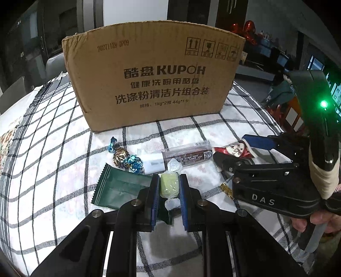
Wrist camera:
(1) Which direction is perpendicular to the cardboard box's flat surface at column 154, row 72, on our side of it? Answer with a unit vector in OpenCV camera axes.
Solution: x=0.29, y=0.77, z=-0.57
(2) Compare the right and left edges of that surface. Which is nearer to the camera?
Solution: the left edge
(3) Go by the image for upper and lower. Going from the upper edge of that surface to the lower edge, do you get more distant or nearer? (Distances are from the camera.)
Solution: more distant
